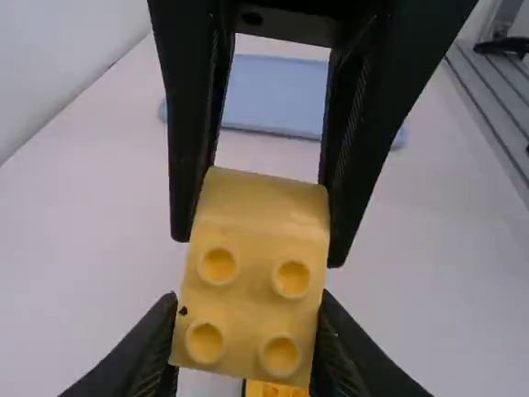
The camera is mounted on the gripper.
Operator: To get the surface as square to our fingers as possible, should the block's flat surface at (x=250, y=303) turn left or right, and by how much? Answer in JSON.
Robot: {"turn": "right", "degrees": 4}
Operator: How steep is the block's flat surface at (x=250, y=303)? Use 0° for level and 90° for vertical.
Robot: 46 degrees
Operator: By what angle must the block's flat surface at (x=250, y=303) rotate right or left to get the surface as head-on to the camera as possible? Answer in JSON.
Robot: {"turn": "right", "degrees": 3}
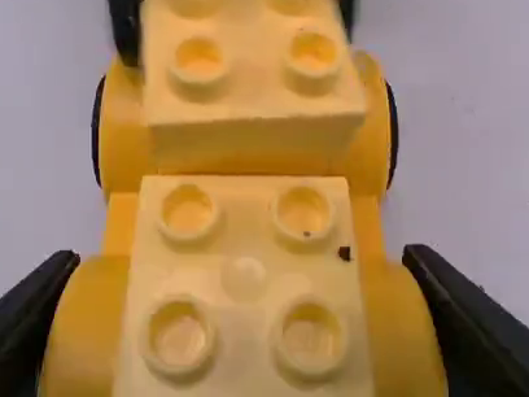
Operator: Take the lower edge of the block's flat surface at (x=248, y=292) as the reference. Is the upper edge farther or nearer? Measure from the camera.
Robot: farther
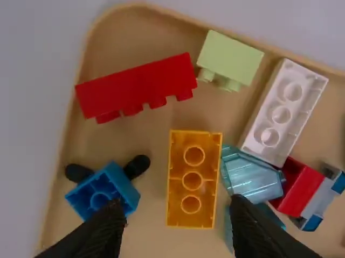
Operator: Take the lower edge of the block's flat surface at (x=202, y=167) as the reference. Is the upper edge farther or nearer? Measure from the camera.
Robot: nearer
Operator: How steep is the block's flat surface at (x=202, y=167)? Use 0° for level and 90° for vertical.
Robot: 4 degrees
